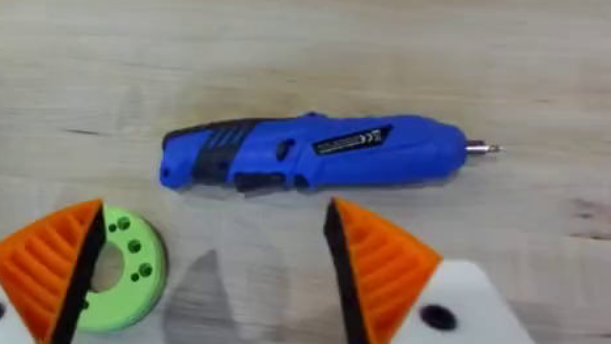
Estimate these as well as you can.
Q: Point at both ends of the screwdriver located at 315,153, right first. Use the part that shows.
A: 500,148 and 158,158
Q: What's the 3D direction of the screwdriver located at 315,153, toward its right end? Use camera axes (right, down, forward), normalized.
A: x=1.00, y=-0.02, z=-0.01
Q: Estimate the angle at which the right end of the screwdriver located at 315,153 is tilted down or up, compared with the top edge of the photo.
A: 2 degrees up
